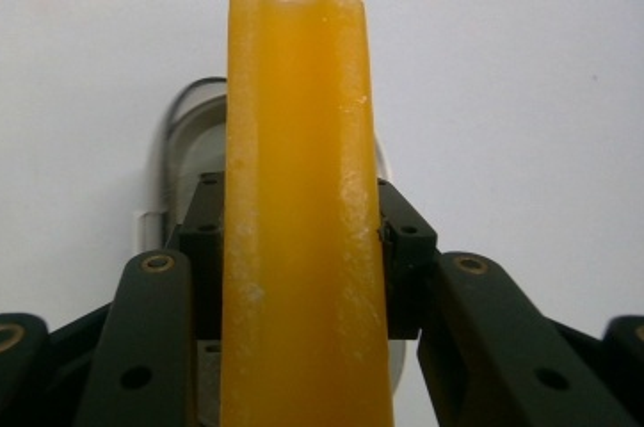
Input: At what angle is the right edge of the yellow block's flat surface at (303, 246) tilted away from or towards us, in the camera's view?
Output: 5 degrees away from us.
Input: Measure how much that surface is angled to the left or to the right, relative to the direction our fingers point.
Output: 0 degrees.
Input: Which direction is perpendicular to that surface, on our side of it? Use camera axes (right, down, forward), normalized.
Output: (0.14, -0.21, -0.97)
